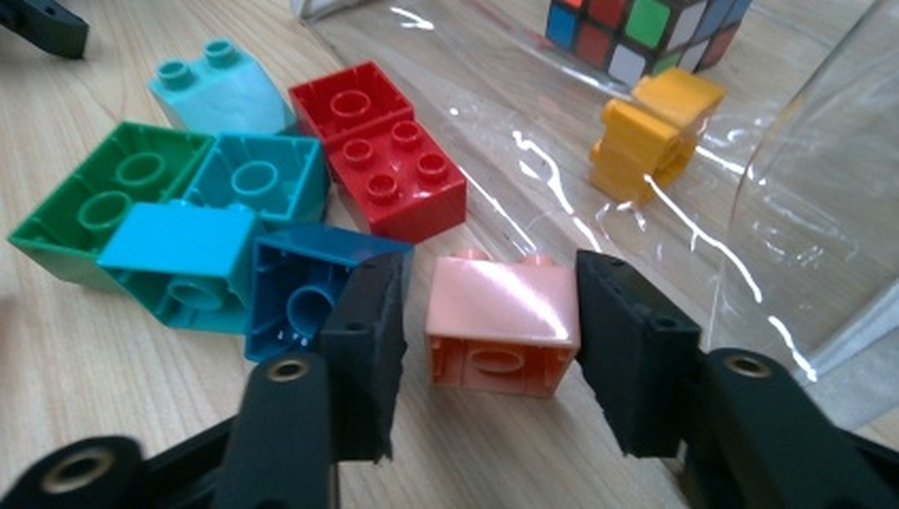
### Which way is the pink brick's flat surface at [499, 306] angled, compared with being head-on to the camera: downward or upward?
Up.

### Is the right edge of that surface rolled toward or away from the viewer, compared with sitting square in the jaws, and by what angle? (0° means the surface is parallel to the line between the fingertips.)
2 deg away.

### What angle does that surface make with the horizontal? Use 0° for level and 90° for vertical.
6 deg.

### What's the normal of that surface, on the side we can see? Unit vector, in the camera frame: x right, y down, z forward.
(0.04, -0.64, -0.76)

